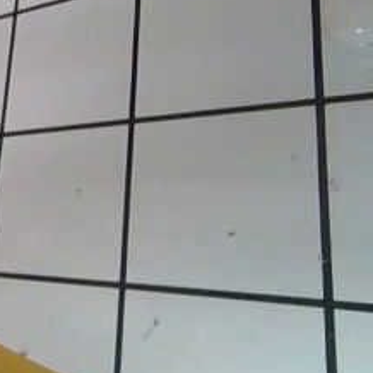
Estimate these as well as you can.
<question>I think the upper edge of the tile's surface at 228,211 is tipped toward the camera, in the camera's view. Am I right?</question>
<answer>nope</answer>
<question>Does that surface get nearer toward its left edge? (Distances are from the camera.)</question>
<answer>nope</answer>
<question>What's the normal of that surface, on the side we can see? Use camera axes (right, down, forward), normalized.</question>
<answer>(-0.41, -0.25, -0.88)</answer>
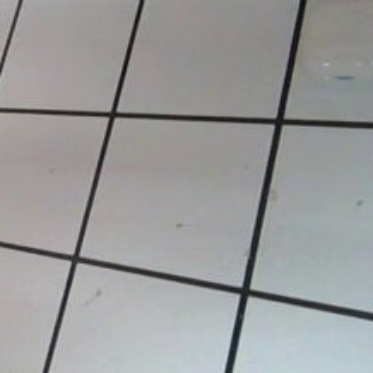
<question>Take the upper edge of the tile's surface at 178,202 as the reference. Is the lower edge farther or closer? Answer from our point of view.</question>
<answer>closer</answer>
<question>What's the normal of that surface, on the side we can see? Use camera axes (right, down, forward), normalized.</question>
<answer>(-0.27, -0.34, -0.90)</answer>
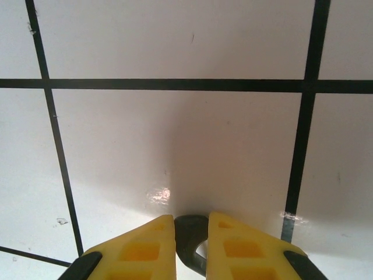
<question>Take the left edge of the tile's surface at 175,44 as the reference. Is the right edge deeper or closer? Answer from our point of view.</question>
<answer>closer</answer>
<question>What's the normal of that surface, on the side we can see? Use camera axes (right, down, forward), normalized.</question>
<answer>(-0.26, 0.31, -0.92)</answer>
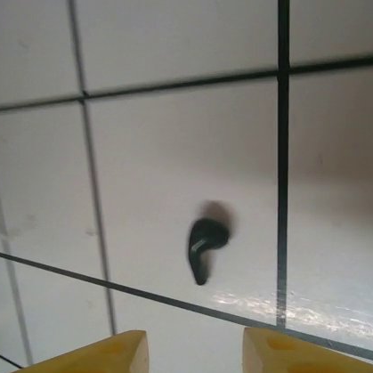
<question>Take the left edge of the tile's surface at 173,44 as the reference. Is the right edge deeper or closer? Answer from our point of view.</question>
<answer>closer</answer>
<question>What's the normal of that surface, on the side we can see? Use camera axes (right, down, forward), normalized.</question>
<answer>(-0.54, 0.18, -0.82)</answer>
